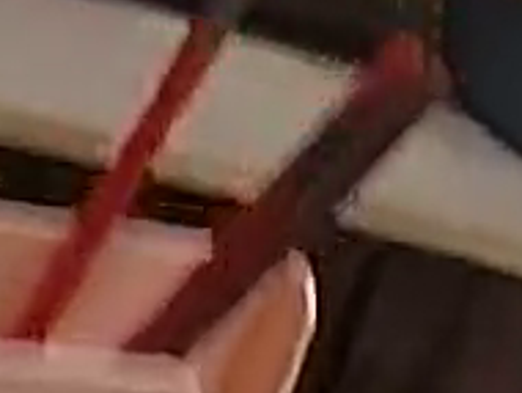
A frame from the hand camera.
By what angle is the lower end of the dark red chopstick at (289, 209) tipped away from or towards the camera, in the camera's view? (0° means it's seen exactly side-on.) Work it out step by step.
Ends: lower (143, 362); upper (432, 55)
Axis, upper to lower (right, down, forward): (-0.69, 0.72, 0.10)
Result: 6° away from the camera
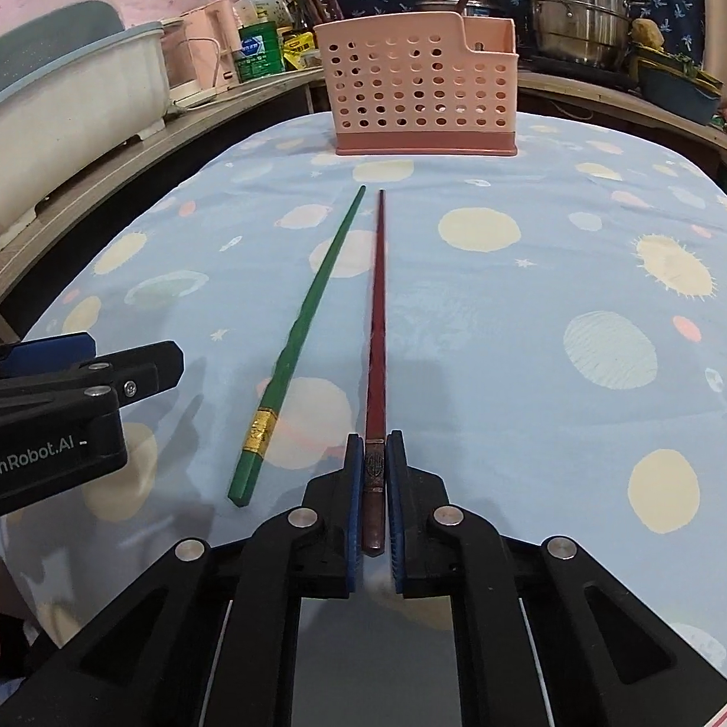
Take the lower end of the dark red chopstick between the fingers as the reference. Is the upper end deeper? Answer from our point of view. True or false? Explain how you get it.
Ends: upper (381, 189); lower (372, 555)
Axis, lower to upper (right, down, forward): (0.04, -0.76, 0.65)
Result: True
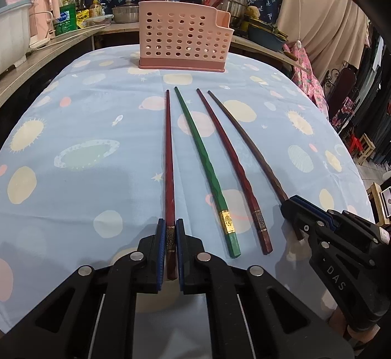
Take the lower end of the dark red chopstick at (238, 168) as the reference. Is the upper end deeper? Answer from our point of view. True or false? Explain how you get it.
Ends: upper (197, 88); lower (268, 253)
Axis, lower to upper (right, down, forward): (-0.24, -0.85, 0.47)
Result: True
